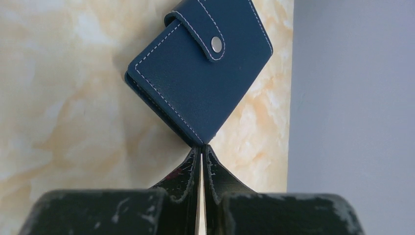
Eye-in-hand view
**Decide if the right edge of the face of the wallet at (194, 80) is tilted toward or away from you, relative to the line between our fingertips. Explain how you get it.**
Normal (right, down, forward): x=0.58, y=0.10, z=-0.81
Line between the fingertips: x=1.00, y=0.01, z=0.01
Result: away

